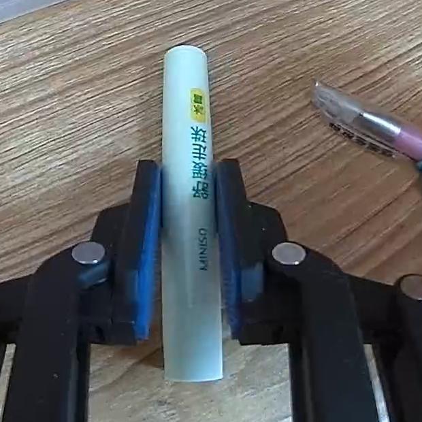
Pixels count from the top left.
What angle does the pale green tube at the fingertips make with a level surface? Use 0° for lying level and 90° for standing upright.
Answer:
2 degrees
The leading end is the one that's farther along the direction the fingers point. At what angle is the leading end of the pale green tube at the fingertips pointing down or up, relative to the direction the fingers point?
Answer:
up by 42 degrees
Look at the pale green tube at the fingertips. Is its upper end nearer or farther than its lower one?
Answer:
farther
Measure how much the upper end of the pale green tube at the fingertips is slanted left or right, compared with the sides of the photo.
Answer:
left by 1 degree
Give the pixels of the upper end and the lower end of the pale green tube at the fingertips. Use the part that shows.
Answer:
(186, 45) and (190, 382)
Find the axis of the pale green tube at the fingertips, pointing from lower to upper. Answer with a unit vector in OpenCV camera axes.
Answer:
x=-0.03, y=-0.97, z=0.23
